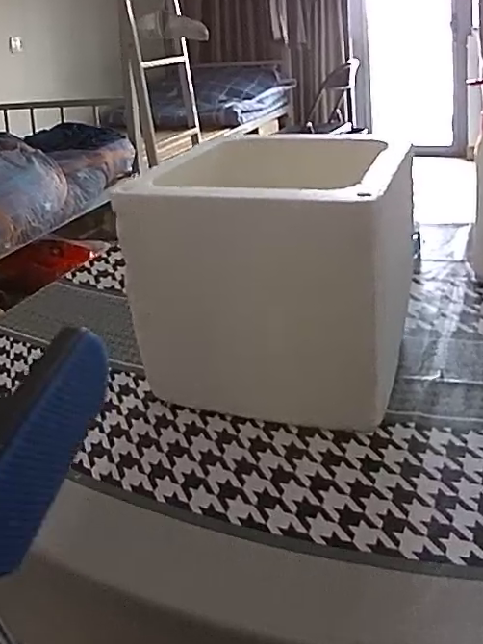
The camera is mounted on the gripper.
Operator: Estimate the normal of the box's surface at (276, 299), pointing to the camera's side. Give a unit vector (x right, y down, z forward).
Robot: (-0.37, 0.48, -0.80)
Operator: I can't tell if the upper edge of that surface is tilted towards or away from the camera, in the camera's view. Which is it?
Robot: Towards
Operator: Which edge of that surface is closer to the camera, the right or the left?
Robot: Right
